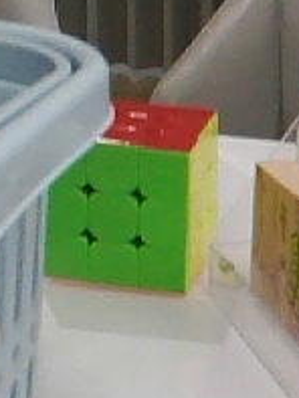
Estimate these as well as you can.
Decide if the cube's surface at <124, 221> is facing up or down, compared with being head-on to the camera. down
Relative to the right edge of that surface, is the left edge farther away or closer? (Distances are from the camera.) farther away
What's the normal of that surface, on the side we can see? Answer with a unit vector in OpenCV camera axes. (-0.26, 0.35, -0.90)
